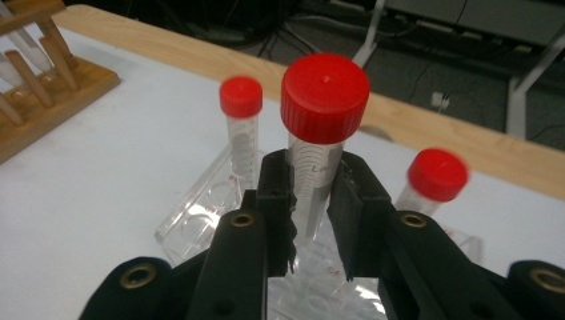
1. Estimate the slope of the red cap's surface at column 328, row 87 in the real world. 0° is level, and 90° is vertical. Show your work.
Normal (right, down, forward): [-0.02, -0.47, -0.88]
Up: [0.05, -0.63, -0.77]
Result: 12°.
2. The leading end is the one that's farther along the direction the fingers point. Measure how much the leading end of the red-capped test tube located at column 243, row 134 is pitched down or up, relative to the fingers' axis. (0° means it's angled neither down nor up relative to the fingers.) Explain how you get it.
Ends: lower column 248, row 190; upper column 238, row 76
Axis, upper to lower (right, down, forward): [-0.04, 0.65, 0.76]
Fingers: [-0.01, -0.31, 0.95]
Result: 58° down.
